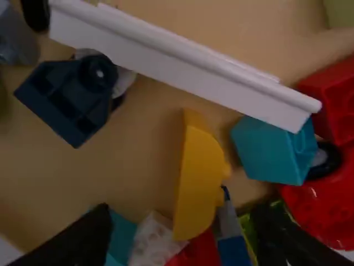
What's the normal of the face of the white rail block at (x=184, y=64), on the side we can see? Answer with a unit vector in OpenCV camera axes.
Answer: (-0.08, 0.50, -0.86)
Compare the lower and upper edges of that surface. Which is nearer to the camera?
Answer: The upper edge
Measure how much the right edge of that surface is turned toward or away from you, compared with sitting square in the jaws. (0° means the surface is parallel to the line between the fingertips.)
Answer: 3 degrees toward me
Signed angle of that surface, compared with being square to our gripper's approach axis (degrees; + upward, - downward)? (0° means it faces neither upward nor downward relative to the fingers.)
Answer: -5
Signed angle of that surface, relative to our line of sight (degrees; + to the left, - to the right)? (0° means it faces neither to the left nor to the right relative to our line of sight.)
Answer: 3
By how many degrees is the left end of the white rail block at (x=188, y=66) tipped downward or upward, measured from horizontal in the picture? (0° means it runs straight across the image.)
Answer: 23 degrees upward
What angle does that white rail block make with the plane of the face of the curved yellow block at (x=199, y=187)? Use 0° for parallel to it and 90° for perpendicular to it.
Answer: 0 degrees
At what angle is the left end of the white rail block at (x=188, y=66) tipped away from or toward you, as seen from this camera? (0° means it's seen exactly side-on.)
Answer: 5 degrees toward me
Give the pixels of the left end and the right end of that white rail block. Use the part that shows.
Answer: (x=48, y=8) and (x=313, y=120)
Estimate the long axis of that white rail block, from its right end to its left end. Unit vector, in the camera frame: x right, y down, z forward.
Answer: (-0.93, -0.35, -0.12)
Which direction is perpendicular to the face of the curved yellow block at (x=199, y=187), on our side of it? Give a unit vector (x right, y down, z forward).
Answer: (-0.01, 0.35, -0.94)
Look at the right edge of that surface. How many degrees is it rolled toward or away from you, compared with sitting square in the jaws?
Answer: 1 degree away from me
